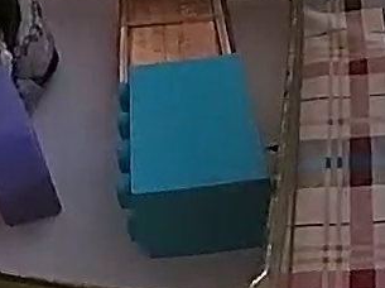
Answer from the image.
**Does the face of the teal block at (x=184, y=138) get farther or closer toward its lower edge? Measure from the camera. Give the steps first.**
Normal (right, down, forward): x=-0.13, y=-0.71, z=-0.69
Result: closer

